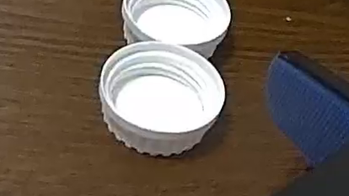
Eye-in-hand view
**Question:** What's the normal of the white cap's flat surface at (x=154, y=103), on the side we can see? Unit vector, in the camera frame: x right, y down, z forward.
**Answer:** [0.15, -0.57, -0.80]

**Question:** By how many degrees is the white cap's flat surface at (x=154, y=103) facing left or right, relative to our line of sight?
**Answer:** Right by 9°

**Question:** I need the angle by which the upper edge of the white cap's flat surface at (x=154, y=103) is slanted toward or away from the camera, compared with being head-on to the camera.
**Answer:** Away by 35°

